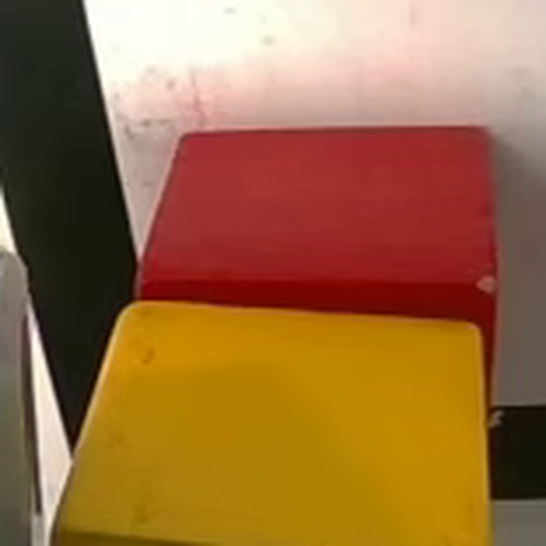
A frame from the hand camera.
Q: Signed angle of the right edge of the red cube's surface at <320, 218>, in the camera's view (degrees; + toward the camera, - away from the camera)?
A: 3
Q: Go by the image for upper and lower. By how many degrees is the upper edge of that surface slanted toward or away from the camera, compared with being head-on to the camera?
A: 61° away from the camera.
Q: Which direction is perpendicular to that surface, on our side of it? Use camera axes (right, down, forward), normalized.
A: x=-0.04, y=-0.85, z=-0.52
